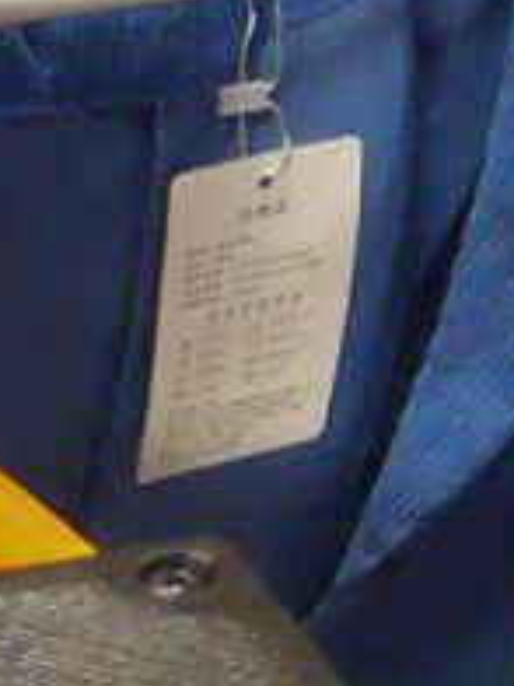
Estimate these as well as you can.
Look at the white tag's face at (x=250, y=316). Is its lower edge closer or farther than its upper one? farther
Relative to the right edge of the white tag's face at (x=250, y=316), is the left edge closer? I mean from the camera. yes
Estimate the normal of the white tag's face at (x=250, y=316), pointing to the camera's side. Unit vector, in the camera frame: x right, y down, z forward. (0.46, 0.40, -0.79)
